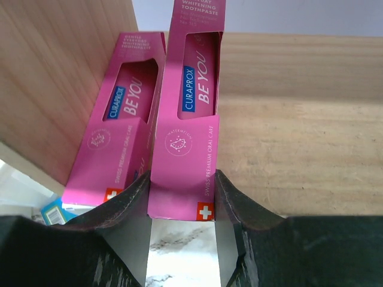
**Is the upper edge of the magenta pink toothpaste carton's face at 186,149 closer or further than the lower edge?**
Further.

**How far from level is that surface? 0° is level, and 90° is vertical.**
17°.

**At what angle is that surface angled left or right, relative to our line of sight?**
Right by 4°.

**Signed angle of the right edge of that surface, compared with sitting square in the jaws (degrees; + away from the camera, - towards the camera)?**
5

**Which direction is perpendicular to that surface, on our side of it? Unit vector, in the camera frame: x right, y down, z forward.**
[0.08, -0.25, -0.97]

